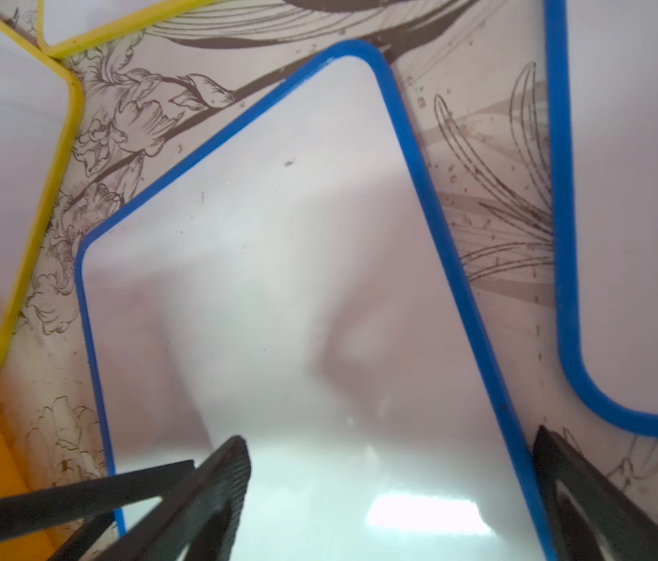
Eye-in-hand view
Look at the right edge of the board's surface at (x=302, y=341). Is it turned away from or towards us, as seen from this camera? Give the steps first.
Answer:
Normal (right, down, forward): x=-0.54, y=-0.01, z=-0.84
Result: Towards us
